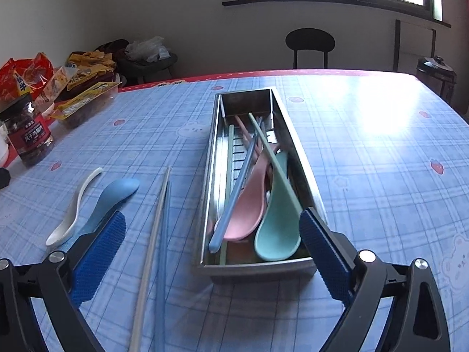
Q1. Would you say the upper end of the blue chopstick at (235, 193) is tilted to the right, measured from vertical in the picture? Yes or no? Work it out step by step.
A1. Ends: upper (257, 133); lower (211, 252)
Result: Yes.

